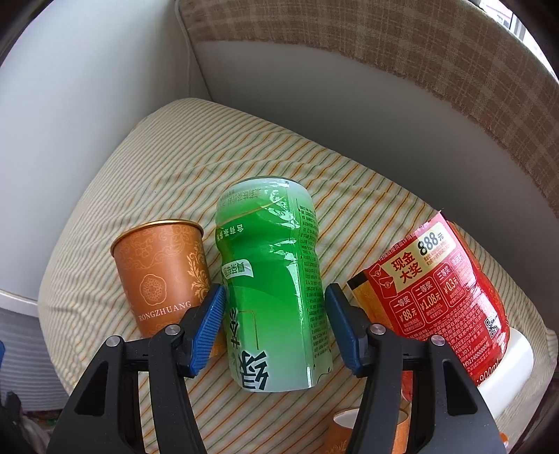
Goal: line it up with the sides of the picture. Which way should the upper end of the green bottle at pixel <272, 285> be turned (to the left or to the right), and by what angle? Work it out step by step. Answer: Ends: upper <262, 177>; lower <283, 391>
Result: Turn it 5° right
